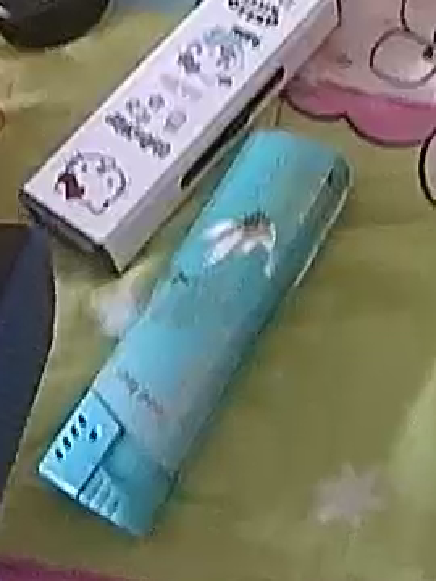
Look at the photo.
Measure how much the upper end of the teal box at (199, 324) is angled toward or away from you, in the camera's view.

16 degrees away.

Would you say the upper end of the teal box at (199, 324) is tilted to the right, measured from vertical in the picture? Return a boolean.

True

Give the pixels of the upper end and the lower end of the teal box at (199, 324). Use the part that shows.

(309, 135) and (87, 509)

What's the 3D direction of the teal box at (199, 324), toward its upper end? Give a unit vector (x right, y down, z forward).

x=0.48, y=-0.83, z=0.29

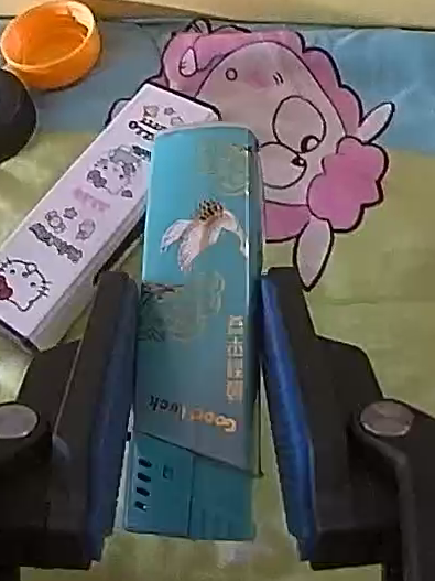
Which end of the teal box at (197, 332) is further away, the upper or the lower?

Upper.

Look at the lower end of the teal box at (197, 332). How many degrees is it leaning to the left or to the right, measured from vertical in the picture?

2 degrees left.

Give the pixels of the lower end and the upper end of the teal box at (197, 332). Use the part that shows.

(188, 537) and (205, 124)

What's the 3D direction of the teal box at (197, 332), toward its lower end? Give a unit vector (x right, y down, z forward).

x=-0.02, y=0.92, z=-0.39

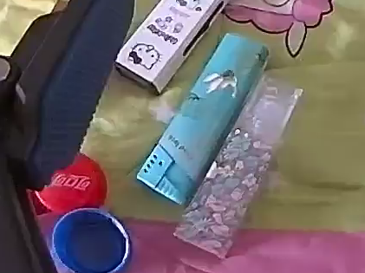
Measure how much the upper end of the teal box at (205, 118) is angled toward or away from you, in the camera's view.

14 degrees away.

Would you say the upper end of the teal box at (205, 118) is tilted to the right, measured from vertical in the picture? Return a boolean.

True

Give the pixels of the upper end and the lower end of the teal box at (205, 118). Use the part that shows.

(249, 37) and (160, 196)

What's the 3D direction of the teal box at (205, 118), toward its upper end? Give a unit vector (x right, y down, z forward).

x=0.48, y=-0.86, z=0.18

